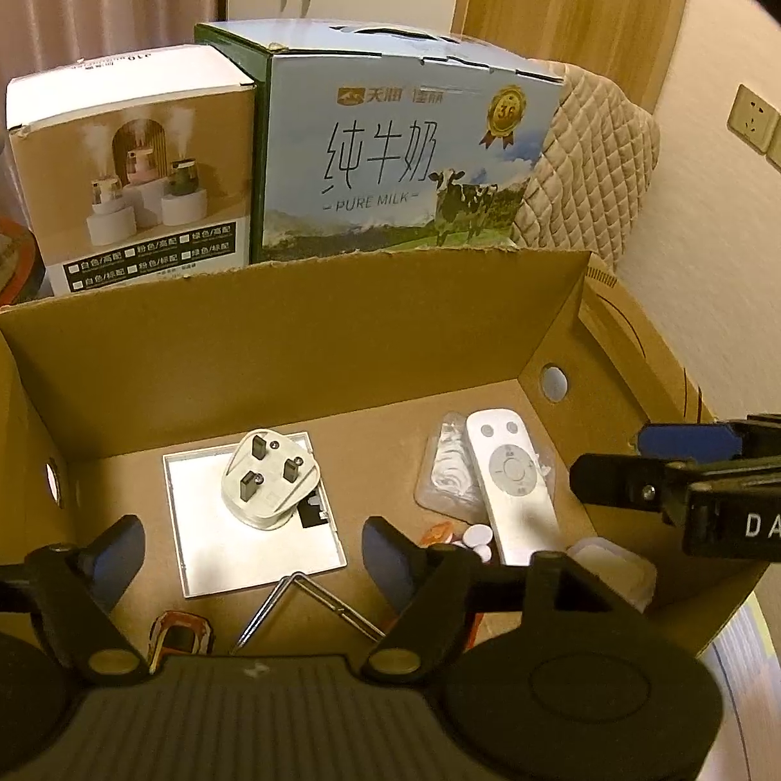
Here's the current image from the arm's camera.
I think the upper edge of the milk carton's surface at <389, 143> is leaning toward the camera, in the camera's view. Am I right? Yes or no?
Yes
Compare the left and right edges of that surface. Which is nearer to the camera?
The left edge
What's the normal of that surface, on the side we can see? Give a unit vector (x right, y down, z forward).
[0.54, 0.73, -0.41]
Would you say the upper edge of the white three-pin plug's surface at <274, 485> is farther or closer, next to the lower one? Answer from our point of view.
Farther
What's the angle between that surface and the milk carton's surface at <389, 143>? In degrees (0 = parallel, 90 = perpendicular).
87 degrees
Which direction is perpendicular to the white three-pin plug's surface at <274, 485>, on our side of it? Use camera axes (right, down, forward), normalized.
[0.27, -0.56, -0.79]
